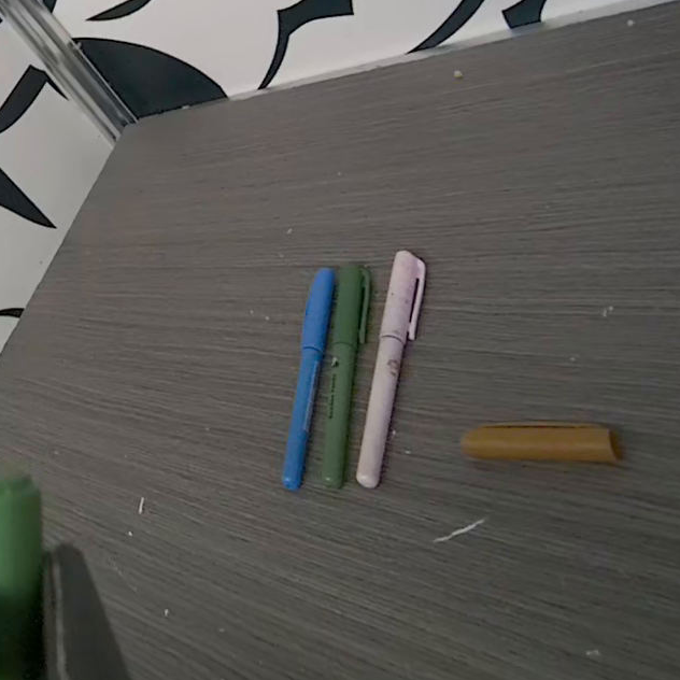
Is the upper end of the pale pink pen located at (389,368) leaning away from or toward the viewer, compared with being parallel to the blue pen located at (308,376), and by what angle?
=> Toward by 2°
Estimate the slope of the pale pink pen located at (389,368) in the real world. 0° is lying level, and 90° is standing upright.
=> 1°
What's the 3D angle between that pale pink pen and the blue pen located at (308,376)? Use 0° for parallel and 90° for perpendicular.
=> 6°
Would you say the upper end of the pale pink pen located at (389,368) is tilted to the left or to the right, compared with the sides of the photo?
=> Right
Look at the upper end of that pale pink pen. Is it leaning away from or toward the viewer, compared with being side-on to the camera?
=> Away
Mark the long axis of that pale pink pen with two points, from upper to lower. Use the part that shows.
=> (413,252) and (363,487)
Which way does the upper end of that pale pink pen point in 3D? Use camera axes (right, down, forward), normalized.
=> [0.24, -0.84, 0.48]
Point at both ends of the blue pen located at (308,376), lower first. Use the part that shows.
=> (290,490) and (325,267)
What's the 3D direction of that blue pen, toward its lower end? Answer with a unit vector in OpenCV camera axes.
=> [-0.15, 0.85, -0.51]
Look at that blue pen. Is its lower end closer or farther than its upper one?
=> Closer
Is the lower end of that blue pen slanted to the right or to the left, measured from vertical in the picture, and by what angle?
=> Left by 9°
